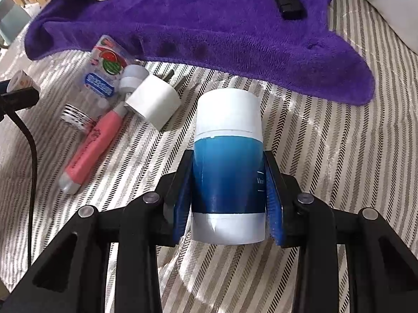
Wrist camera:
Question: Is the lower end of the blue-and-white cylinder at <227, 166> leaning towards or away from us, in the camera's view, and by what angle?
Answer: 10° towards us

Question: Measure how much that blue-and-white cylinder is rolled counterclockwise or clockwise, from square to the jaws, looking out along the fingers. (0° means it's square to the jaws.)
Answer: 2° clockwise

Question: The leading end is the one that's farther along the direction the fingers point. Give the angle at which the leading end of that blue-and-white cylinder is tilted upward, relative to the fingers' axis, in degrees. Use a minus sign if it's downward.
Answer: 49

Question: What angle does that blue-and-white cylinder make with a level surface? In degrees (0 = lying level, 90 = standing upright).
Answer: 4°

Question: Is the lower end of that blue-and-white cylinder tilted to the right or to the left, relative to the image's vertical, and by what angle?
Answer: 2° to the left

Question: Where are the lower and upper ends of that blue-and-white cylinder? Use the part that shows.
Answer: <225, 244> and <230, 88>

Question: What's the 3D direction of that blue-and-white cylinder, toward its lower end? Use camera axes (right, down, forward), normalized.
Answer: x=-0.05, y=0.98, z=-0.19

